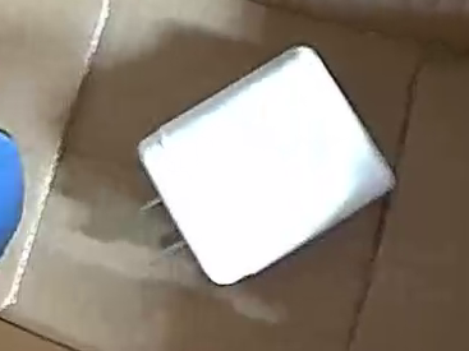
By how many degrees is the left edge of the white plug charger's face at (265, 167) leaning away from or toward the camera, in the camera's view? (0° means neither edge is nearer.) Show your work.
Normal (right, down, forward): (-0.16, 0.16, -0.97)
Result: away by 7°

